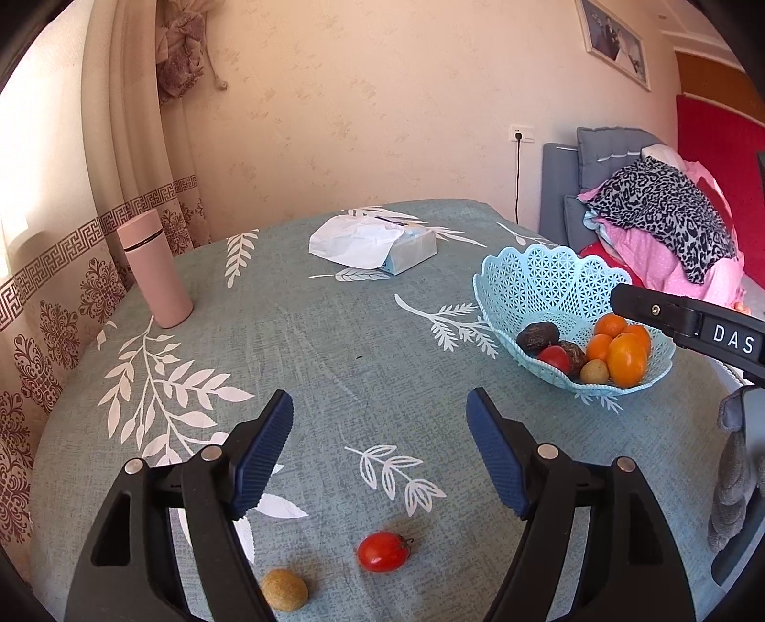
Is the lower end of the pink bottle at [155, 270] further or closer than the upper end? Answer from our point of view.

further

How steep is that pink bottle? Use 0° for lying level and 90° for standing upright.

88 deg

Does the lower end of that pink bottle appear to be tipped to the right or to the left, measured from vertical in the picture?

to the right

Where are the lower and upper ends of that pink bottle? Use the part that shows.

[178, 324] and [136, 215]

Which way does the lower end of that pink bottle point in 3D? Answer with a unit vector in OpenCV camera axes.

x=0.05, y=0.81, z=0.58

